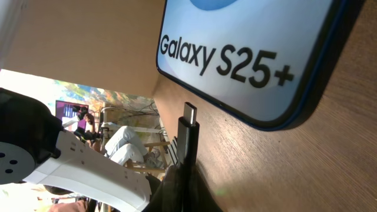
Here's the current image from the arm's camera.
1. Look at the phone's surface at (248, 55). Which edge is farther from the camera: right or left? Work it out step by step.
Normal (right, down, forward): x=-0.81, y=-0.03, z=-0.59
Result: left
